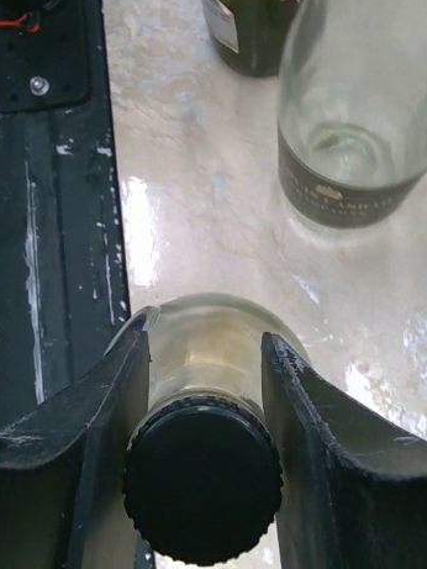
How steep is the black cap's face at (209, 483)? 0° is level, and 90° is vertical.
5 deg.
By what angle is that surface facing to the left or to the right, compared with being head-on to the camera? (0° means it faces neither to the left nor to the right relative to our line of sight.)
3 deg to the left.
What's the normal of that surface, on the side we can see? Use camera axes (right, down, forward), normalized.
[-0.04, -0.10, -0.99]
